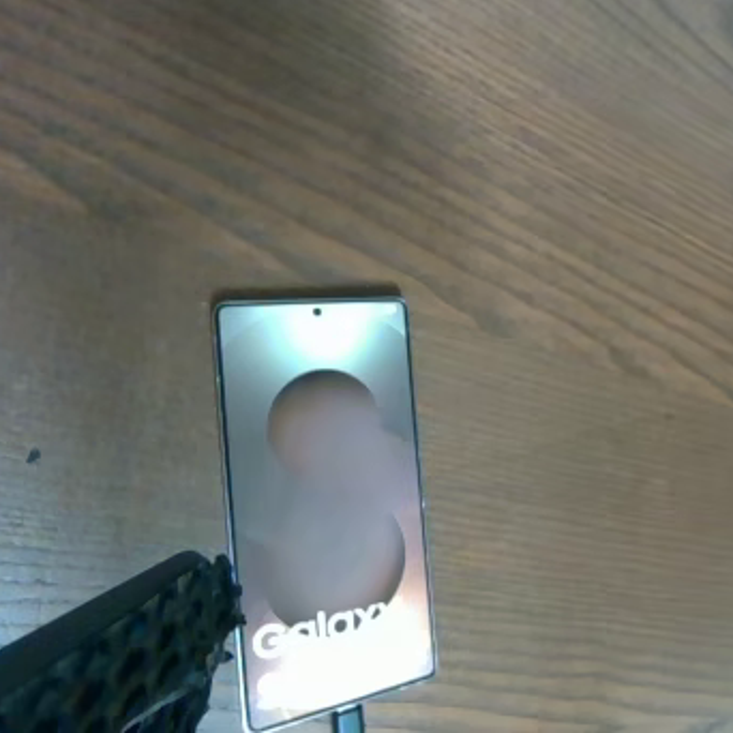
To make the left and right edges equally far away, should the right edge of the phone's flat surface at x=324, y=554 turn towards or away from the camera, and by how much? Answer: turn it towards the camera by 6 deg
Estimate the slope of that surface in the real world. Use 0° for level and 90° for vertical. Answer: 10 deg
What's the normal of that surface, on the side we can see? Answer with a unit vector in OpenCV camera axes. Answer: (0.15, -0.05, -0.99)
